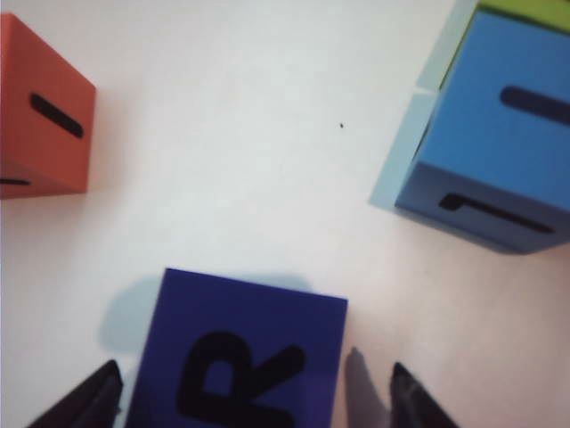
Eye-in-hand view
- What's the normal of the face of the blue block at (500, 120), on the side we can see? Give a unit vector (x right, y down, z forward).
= [-0.15, -0.25, -0.96]
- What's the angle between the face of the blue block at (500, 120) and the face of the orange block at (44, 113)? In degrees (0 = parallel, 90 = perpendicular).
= 89 degrees
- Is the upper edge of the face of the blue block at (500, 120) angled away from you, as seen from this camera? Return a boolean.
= true
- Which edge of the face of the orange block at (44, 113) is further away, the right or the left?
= right
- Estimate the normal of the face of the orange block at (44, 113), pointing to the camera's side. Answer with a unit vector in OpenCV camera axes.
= [0.99, -0.03, -0.12]
